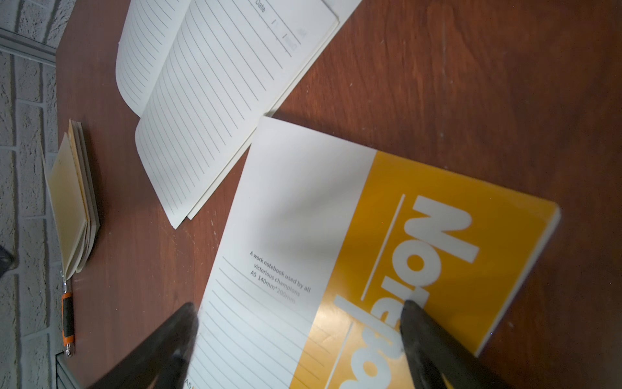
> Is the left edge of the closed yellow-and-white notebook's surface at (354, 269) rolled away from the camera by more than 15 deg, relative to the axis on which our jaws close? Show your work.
Normal (right, down, forward): (-0.51, 0.02, -0.86)
Line between the fingertips: (1.00, 0.01, 0.03)
Result: yes
